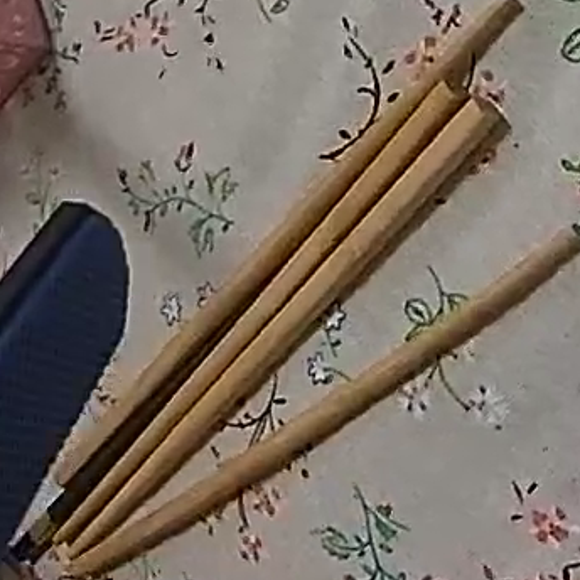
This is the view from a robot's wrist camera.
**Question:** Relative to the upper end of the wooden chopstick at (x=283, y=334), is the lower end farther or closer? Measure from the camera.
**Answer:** farther

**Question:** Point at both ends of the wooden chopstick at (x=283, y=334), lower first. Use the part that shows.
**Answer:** (x=75, y=554) and (x=491, y=107)

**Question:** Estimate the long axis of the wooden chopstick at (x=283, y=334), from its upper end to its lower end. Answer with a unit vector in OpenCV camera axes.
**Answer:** x=-0.55, y=0.62, z=0.56

